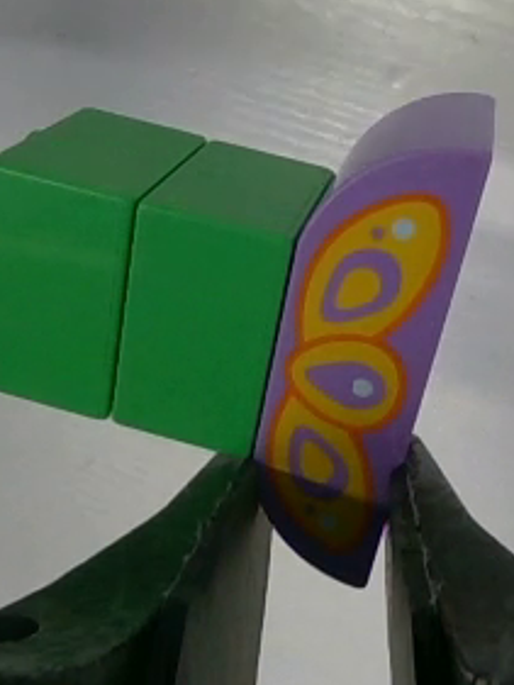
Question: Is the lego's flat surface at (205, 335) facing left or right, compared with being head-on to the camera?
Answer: left

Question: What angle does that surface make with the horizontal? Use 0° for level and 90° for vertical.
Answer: 15 degrees

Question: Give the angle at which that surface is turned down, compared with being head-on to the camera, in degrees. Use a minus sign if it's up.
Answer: 27

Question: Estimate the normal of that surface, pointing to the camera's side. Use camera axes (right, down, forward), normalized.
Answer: (-0.22, 0.45, -0.86)

